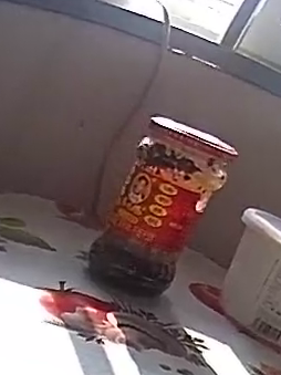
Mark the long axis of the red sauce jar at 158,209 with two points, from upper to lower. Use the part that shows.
201,131 and 117,289
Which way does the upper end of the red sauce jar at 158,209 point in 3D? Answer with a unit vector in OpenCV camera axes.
[0.42, -0.89, -0.19]
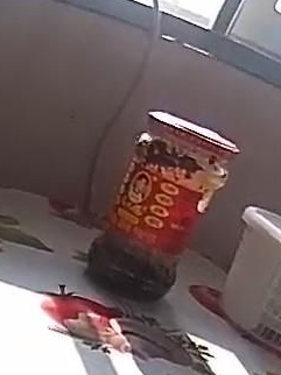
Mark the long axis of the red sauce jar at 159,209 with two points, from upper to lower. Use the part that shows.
195,123 and 122,295
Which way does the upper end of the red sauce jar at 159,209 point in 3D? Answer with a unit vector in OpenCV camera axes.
[0.36, -0.92, -0.18]
